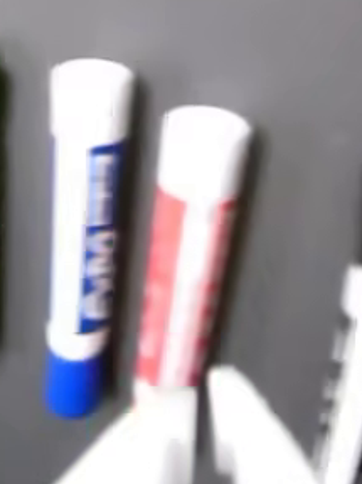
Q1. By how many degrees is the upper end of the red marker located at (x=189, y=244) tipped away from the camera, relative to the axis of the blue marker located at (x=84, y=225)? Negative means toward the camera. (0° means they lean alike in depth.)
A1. 0

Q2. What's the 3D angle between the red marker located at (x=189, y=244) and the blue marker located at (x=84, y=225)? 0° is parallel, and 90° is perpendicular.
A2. 1°

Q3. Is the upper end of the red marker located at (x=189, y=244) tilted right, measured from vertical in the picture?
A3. Yes

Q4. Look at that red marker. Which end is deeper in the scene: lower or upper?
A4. Lower

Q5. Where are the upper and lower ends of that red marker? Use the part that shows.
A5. (x=210, y=106) and (x=164, y=399)

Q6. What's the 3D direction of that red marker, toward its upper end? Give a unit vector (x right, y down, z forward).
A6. x=0.13, y=-0.81, z=-0.58

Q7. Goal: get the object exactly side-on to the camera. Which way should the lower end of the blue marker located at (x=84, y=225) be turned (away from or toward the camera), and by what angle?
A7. Turn it 37° toward the camera

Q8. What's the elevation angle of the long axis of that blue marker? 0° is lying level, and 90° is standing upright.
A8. 0°

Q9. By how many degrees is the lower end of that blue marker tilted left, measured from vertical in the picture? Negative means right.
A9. 3

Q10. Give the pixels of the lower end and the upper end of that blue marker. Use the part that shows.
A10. (x=73, y=417) and (x=94, y=59)

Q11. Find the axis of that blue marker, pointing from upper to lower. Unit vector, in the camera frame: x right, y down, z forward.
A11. x=-0.11, y=0.81, z=0.57

